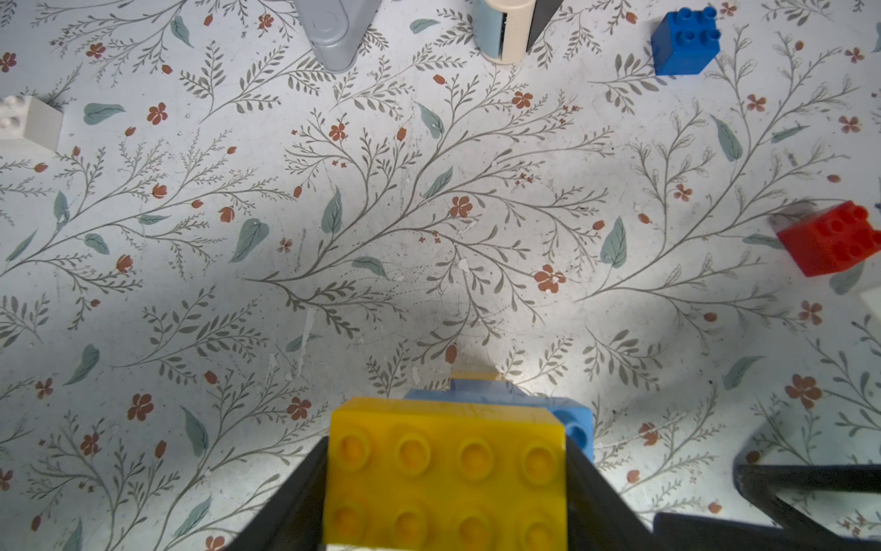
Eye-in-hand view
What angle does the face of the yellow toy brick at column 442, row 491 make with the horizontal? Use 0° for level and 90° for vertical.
3 degrees
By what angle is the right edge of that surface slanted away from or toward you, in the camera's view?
Toward me by 3 degrees
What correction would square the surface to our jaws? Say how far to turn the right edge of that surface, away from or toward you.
Turn it away from me by 3 degrees
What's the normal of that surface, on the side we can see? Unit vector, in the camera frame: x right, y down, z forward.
(-0.05, -0.13, -0.99)
